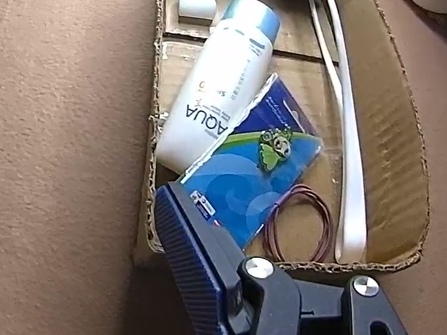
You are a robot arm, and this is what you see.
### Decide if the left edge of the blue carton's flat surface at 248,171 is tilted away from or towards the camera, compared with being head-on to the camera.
Towards.

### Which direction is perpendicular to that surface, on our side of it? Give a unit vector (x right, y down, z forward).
[0.54, -0.09, -0.84]

